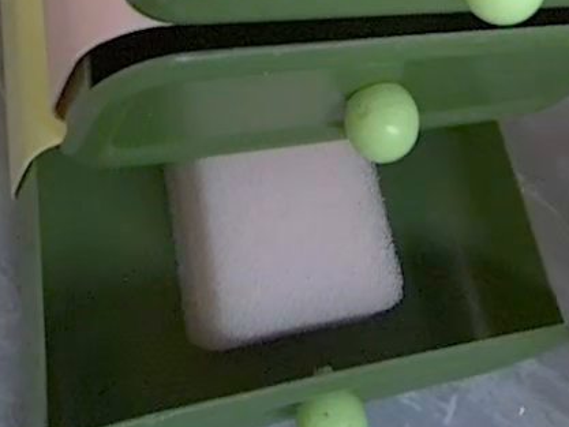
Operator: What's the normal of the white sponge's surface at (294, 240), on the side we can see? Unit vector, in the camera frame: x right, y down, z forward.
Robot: x=0.29, y=-0.14, z=-0.95
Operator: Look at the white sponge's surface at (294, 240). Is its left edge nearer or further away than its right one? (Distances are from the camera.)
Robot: Nearer.
